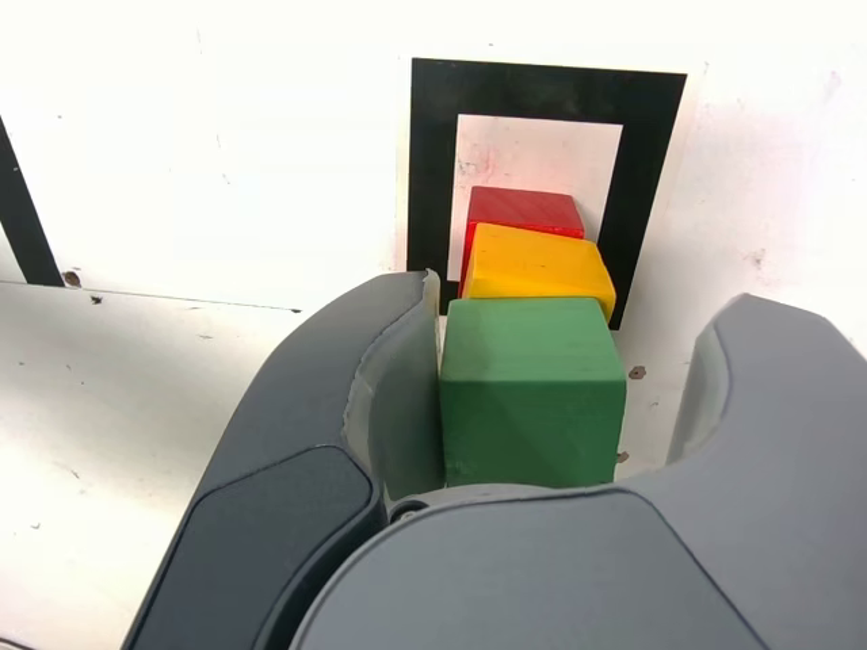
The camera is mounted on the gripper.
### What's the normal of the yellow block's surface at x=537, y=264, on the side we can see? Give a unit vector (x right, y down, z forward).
[0.10, -0.84, -0.53]

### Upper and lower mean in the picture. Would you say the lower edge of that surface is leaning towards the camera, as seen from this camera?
Yes

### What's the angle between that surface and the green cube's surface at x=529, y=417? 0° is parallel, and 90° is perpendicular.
78 degrees

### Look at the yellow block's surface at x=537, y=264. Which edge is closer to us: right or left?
The left edge

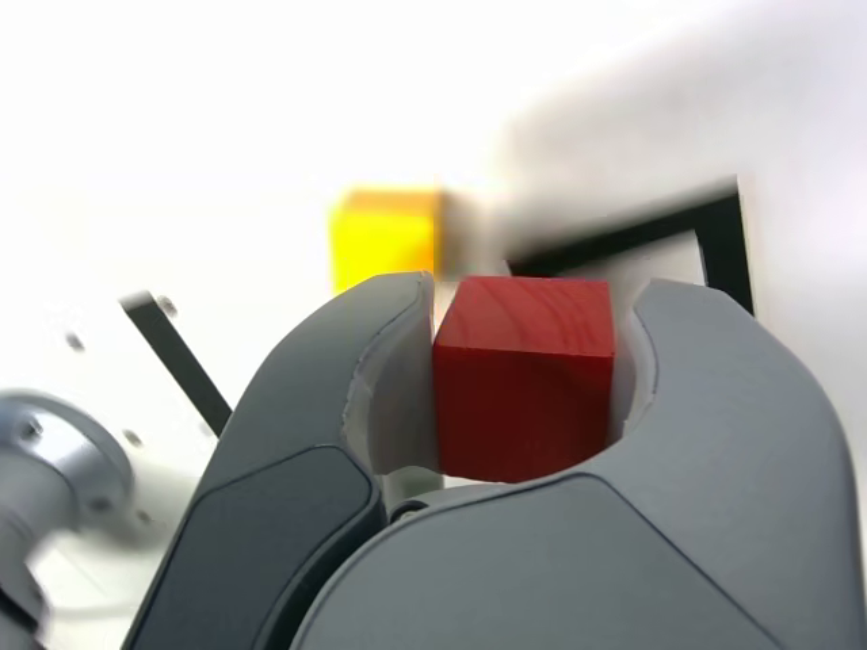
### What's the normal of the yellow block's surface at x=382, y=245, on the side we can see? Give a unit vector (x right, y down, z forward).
[-0.08, 0.54, -0.84]

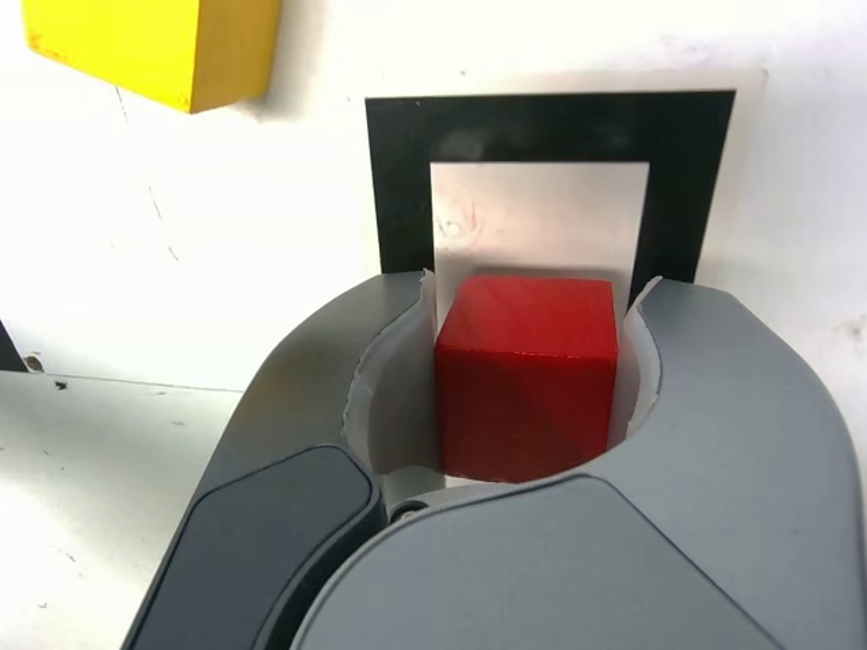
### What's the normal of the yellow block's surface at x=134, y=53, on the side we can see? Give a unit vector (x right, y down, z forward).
[-0.18, 0.50, -0.85]

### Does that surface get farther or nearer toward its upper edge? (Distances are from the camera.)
Nearer

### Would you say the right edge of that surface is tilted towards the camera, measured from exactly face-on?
Yes

